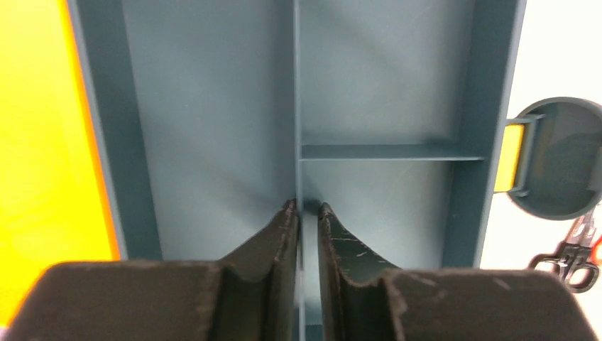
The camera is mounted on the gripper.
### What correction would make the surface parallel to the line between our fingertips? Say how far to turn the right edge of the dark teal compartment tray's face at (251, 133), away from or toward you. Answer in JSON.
{"turn": "away", "degrees": 2}

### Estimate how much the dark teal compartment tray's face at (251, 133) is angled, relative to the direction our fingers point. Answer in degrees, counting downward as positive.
-33

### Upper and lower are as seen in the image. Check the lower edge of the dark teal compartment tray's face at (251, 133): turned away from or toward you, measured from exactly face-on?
away

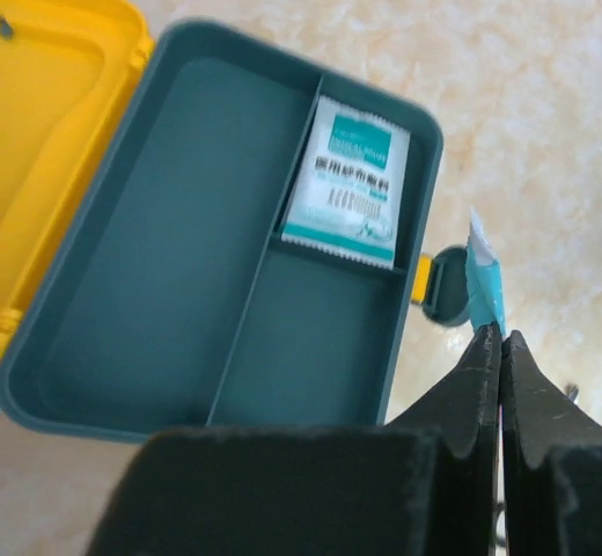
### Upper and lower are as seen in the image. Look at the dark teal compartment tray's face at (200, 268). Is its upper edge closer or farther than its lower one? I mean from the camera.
farther

